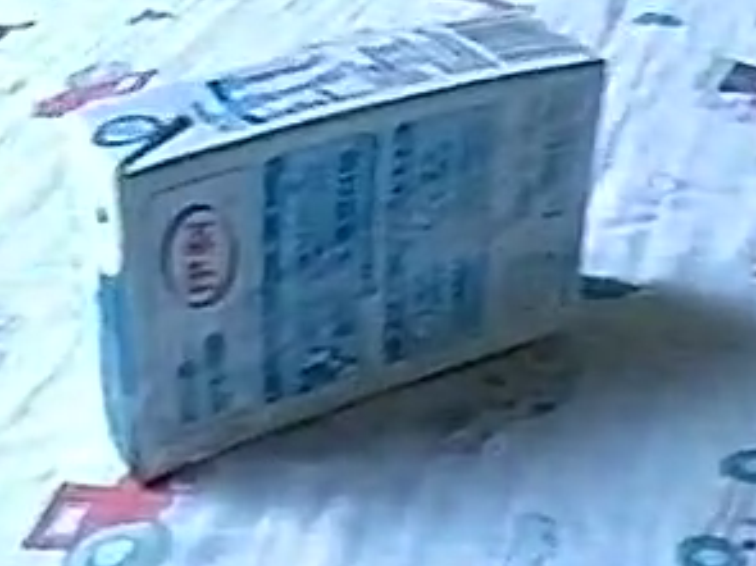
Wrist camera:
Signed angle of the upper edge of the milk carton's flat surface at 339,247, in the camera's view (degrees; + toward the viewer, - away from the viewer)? 24
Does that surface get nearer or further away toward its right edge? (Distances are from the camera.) Further away.
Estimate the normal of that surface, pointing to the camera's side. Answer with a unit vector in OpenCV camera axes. [0.43, 0.39, -0.81]
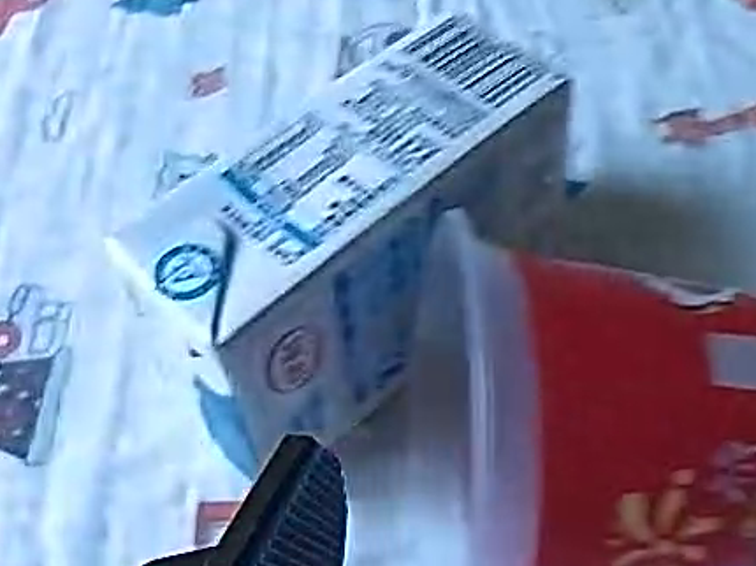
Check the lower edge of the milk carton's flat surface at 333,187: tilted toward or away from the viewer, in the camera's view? Toward the viewer.
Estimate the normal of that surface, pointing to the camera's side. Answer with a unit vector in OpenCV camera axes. [-0.08, -0.61, -0.79]
